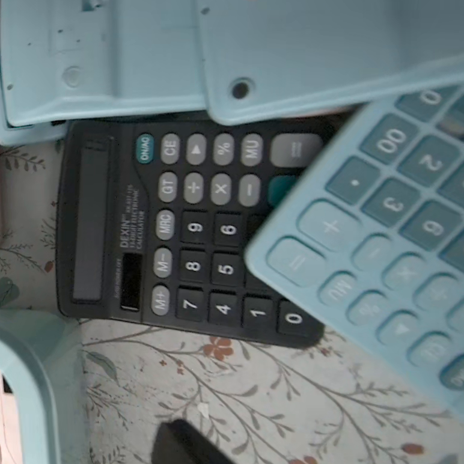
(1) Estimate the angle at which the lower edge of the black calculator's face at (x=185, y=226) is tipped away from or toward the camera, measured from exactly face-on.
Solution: 3° away from the camera.
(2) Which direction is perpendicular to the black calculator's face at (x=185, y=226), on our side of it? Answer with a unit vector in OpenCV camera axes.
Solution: (0.18, 0.06, -0.98)
